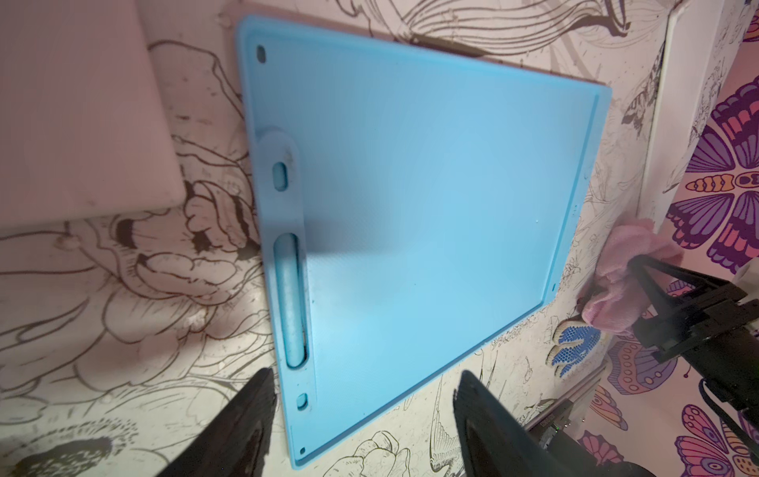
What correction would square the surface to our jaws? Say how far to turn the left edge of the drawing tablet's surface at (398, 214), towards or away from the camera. Turn it away from the camera by 32 deg.
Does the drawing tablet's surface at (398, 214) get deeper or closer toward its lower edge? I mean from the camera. Deeper.
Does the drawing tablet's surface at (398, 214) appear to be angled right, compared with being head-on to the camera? Yes.
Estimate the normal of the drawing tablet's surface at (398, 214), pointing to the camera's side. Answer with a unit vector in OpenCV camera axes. (0.56, 0.32, -0.76)
